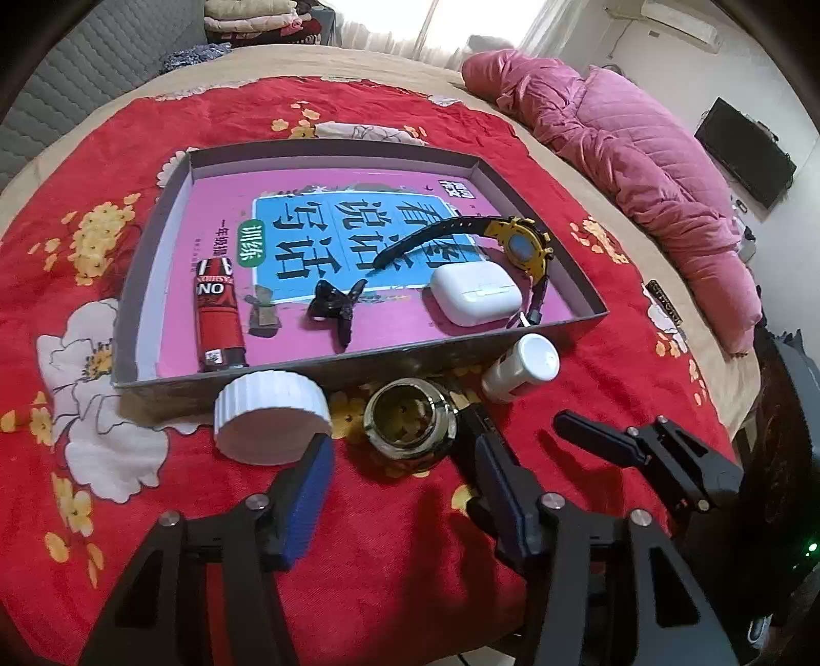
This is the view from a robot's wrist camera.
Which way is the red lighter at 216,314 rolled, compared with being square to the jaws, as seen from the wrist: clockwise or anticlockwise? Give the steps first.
Ends: upper 213,257; lower 223,370
Axis, lower to upper (right, down, forward): x=-0.40, y=-0.81, z=0.42
Fingers: x=-0.02, y=-0.19, z=0.98
Result: anticlockwise
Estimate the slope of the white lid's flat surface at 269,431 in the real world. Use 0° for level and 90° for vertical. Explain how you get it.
Normal (right, down, forward): x=0.35, y=0.65, z=-0.68
Up: x=0.29, y=-0.55, z=-0.78
Result: 74°
